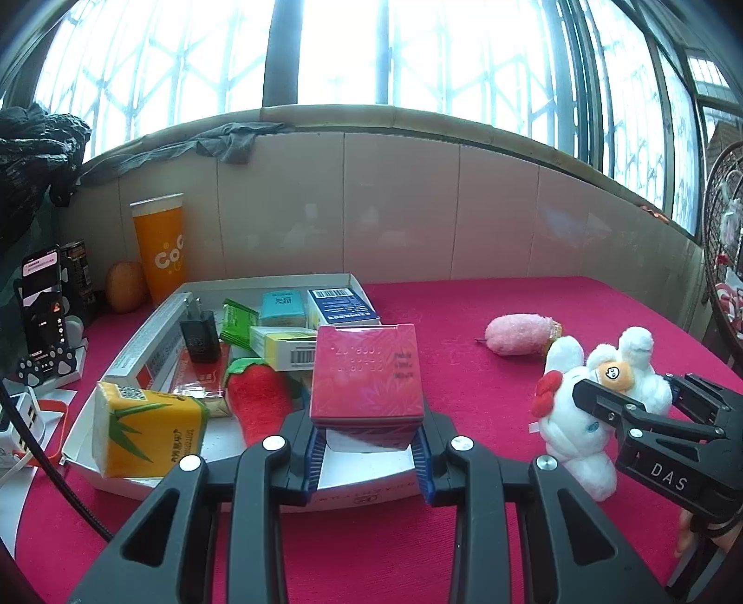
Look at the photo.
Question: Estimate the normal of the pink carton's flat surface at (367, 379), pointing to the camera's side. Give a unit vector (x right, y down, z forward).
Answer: x=0.00, y=-0.59, z=-0.81

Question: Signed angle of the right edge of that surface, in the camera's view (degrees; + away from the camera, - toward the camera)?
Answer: -1

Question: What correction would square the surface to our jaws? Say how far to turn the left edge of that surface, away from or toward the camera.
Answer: Turn it toward the camera by 1 degree.

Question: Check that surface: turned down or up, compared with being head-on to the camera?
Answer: Up.

